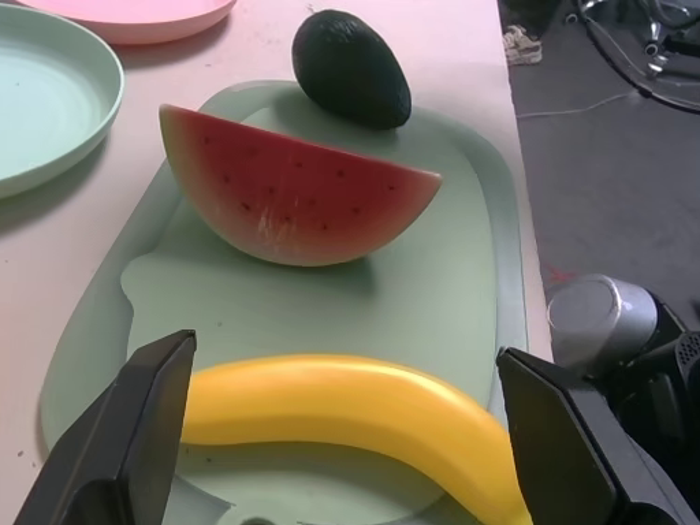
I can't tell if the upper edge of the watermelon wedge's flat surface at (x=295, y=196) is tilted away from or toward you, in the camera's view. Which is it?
toward
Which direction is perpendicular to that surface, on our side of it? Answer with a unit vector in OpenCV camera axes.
[-0.02, 0.44, -0.90]
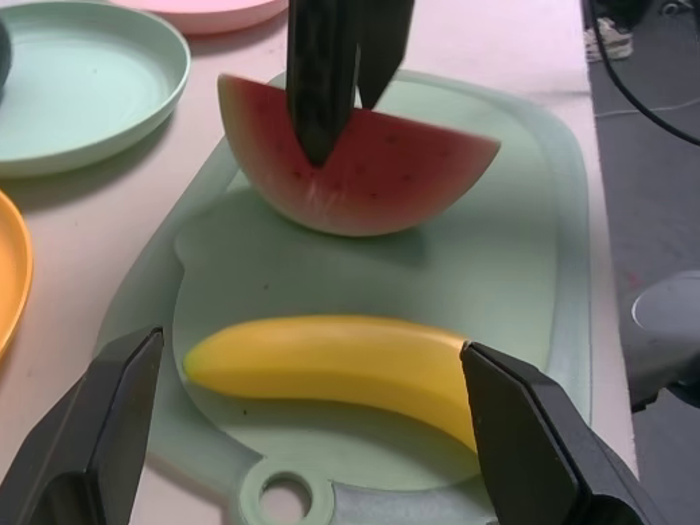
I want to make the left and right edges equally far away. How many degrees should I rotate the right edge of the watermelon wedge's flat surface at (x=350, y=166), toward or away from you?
turn it away from me by 7°
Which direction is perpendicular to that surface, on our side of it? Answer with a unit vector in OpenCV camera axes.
[-0.13, 0.47, -0.88]
